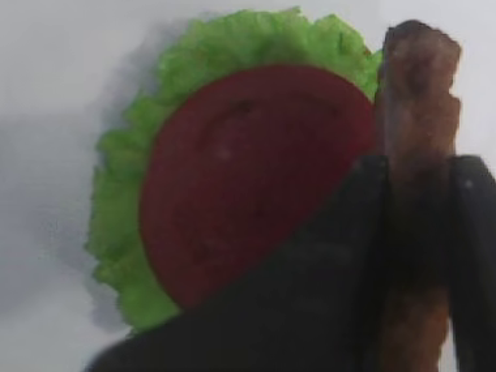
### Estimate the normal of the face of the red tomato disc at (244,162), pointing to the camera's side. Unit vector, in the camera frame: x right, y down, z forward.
x=0.10, y=0.01, z=-0.99

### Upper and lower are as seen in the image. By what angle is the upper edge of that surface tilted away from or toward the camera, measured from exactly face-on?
Away by 2 degrees.

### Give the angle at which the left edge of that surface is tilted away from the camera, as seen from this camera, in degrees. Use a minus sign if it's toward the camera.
-6

